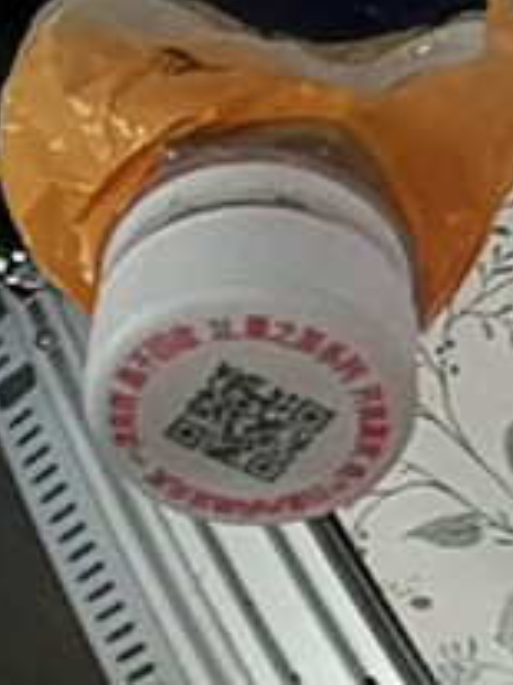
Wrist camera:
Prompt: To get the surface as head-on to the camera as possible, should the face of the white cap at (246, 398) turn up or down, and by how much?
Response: Turn it up by 46 degrees

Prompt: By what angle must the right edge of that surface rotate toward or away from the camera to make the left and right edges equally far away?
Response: Turn it away from the camera by 7 degrees

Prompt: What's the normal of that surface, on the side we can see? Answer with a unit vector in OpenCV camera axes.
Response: x=-0.07, y=0.68, z=-0.73

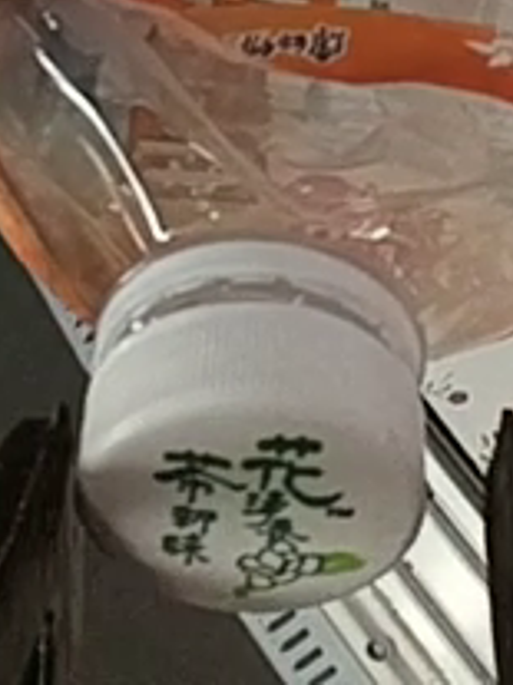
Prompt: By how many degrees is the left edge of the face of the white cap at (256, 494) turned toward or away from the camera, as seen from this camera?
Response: Away from the camera by 3 degrees

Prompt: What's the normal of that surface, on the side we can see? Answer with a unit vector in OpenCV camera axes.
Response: x=-0.04, y=0.61, z=-0.79

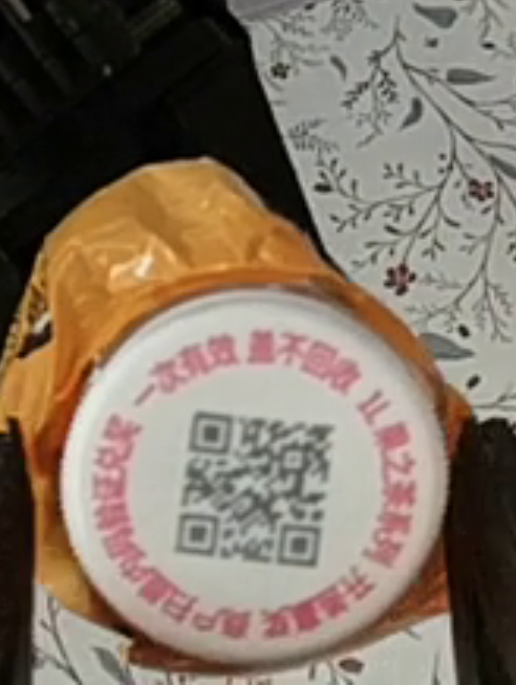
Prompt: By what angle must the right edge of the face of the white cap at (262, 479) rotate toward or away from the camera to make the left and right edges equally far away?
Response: Turn it away from the camera by 2 degrees

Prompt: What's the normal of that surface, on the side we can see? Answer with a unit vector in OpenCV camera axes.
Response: x=-0.03, y=-0.11, z=-0.99

